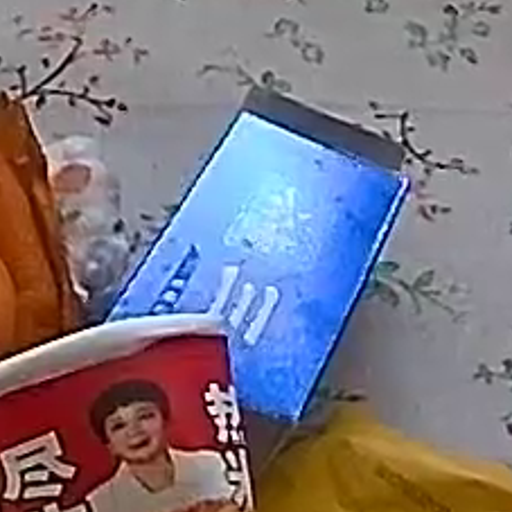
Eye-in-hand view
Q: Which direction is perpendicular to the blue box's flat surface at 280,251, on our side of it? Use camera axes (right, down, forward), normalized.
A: x=0.22, y=-0.69, z=-0.69
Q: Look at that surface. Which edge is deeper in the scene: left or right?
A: the right edge
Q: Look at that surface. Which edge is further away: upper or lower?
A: the upper edge
